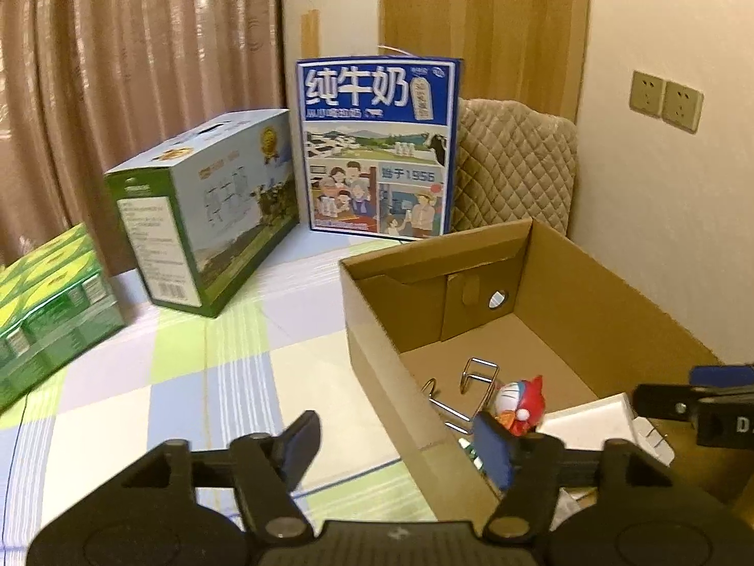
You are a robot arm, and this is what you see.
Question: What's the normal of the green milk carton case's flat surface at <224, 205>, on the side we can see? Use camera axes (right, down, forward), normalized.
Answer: x=0.96, y=0.13, z=-0.23

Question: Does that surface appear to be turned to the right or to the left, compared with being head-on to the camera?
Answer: Right.

